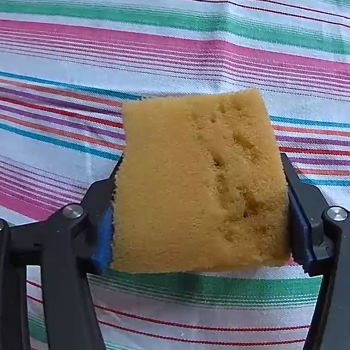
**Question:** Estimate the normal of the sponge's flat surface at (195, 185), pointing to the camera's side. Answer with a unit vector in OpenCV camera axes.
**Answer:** [-0.03, -0.26, -0.96]

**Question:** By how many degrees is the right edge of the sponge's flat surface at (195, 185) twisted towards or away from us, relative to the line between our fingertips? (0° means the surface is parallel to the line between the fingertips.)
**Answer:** away from us by 3 degrees

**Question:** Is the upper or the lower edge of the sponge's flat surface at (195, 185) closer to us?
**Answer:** the lower edge

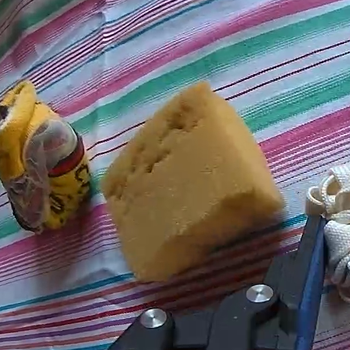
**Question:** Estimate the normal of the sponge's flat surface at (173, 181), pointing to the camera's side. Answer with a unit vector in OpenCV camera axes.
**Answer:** [-0.65, -0.27, -0.71]

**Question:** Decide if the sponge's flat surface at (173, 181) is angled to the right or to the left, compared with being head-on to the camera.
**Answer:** to the left

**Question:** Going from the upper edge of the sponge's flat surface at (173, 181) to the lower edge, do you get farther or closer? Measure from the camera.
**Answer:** closer

